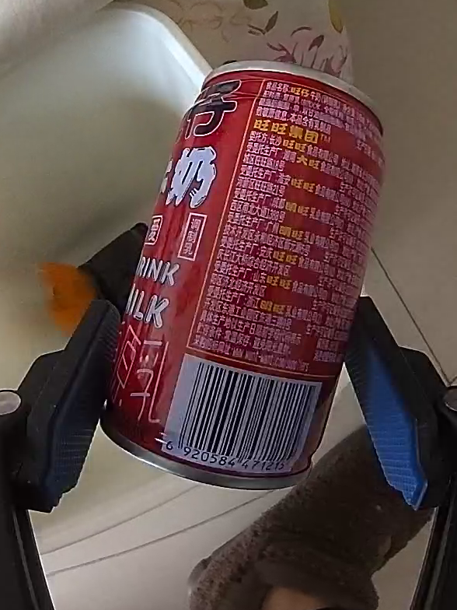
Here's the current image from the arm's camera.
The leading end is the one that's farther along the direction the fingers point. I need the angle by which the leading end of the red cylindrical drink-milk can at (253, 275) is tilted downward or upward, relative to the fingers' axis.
up by 61 degrees
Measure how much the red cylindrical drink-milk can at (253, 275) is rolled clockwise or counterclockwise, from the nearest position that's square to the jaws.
CW by 14 degrees
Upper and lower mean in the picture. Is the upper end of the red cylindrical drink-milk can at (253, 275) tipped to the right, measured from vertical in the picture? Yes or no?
yes
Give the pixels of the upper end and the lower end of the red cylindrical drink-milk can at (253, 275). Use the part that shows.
(297, 64) and (204, 483)
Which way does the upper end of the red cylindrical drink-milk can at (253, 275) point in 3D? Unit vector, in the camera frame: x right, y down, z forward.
(0.22, -0.97, 0.01)
